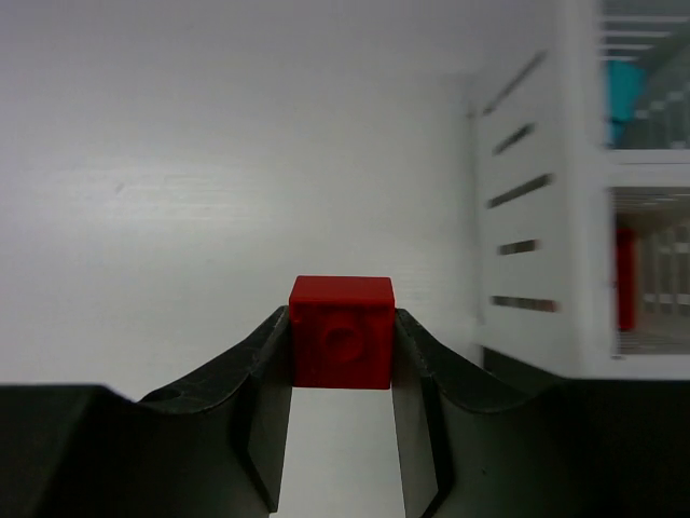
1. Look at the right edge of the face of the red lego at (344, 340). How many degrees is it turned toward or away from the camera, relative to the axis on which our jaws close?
1 degree toward
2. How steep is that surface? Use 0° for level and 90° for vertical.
20 degrees
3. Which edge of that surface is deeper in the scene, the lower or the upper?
lower
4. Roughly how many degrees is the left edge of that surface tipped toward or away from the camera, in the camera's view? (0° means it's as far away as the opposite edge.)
2 degrees away
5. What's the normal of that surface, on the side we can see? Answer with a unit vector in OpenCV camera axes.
[-0.03, 0.28, -0.96]
